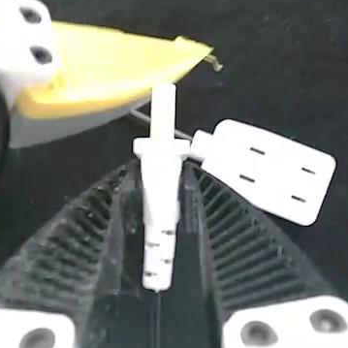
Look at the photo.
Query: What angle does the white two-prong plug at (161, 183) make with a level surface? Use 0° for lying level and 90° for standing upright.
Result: 1 deg
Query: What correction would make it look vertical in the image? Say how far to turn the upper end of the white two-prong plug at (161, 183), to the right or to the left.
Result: turn it to the left by 1 deg
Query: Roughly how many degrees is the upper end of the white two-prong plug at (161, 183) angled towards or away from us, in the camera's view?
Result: towards us by 4 deg
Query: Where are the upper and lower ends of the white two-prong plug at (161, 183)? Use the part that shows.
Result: (162, 83) and (159, 291)
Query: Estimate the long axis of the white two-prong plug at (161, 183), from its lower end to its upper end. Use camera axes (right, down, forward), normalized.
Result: (0.01, -1.00, -0.04)
